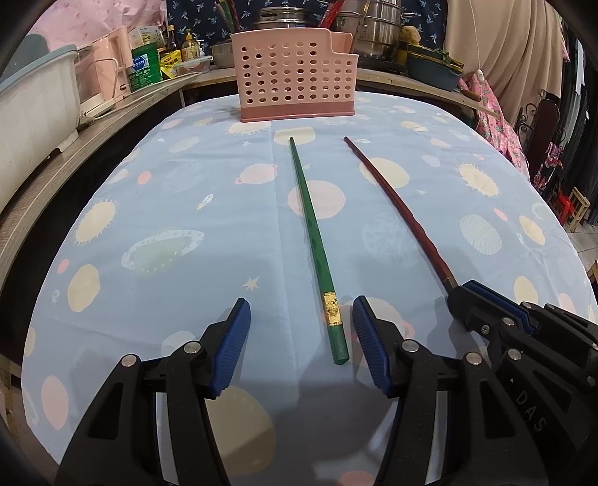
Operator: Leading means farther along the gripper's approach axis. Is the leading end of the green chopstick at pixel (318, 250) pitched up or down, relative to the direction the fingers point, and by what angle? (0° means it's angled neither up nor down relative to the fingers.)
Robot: 34 degrees up
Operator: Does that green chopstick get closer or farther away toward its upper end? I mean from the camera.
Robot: farther away
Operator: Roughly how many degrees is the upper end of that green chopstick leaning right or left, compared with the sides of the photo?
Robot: 13 degrees left
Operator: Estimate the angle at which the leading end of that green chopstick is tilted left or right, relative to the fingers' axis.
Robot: 9 degrees left
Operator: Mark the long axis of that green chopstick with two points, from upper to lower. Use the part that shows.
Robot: (290, 137) and (342, 364)
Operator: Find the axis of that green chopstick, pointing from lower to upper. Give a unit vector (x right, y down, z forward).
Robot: (-0.13, -0.75, 0.64)
